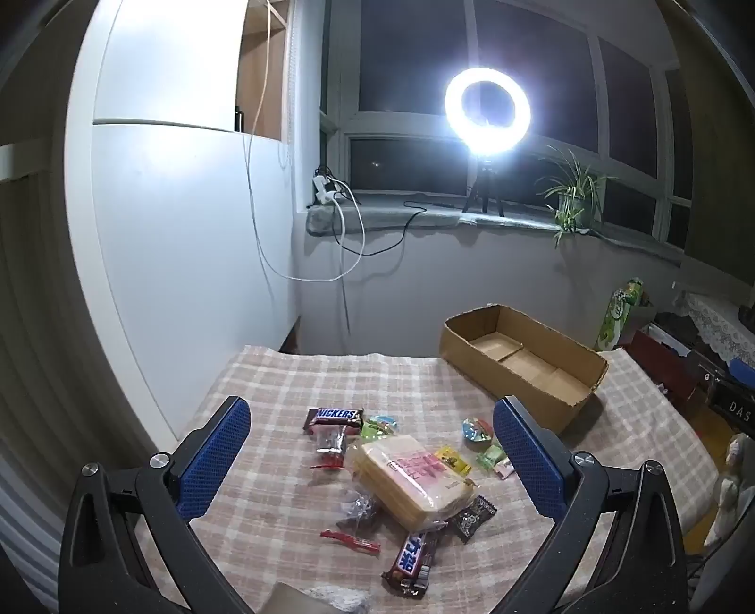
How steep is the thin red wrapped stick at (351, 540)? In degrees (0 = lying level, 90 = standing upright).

4 degrees

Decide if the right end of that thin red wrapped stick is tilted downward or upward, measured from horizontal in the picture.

downward

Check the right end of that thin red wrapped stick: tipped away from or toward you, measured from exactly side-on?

toward me

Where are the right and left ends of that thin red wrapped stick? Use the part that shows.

(380, 549) and (321, 530)

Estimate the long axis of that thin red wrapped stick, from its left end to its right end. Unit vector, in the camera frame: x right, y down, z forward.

x=0.95, y=0.09, z=-0.31

